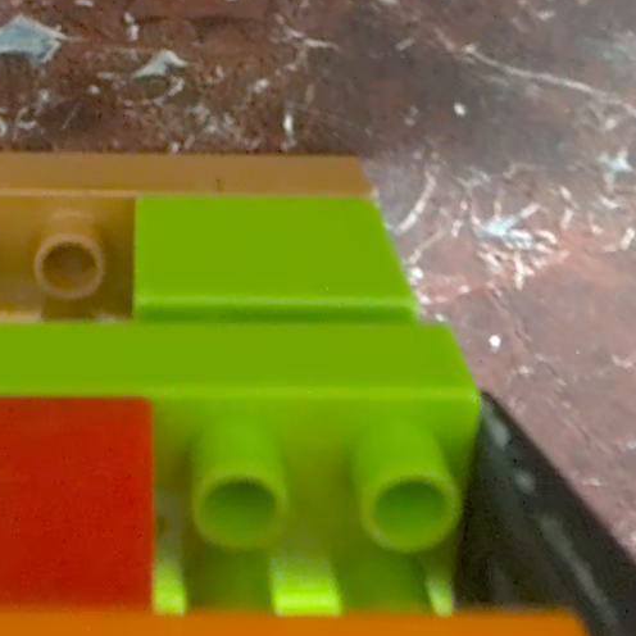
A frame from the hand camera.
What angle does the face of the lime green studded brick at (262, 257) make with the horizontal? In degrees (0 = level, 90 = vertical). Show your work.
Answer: Normal (right, down, forward): (0.10, -0.74, -0.67)
Up: (0.16, 0.64, -0.75)
Result: 87°
